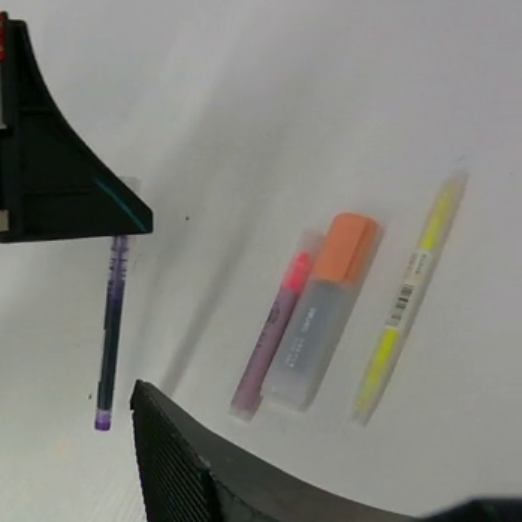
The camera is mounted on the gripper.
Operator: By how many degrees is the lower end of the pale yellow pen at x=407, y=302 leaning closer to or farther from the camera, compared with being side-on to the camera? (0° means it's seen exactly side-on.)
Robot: closer to the camera by 22°
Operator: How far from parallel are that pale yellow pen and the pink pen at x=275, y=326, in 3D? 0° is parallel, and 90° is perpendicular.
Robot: 1°
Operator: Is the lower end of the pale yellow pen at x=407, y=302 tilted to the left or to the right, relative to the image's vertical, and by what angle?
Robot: to the left by 22°
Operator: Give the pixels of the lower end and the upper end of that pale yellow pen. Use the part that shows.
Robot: x=358, y=422 and x=459, y=171
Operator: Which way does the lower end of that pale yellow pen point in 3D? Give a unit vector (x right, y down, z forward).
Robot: x=-0.35, y=0.87, z=-0.35
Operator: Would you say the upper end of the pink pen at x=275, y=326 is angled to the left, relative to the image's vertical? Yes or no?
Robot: no
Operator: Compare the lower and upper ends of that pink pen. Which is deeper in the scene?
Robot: the upper end
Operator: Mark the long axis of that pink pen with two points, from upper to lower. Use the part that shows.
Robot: x=314, y=232 and x=237, y=417
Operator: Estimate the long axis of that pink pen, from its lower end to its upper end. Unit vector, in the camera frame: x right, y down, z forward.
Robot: x=0.34, y=-0.87, z=0.37
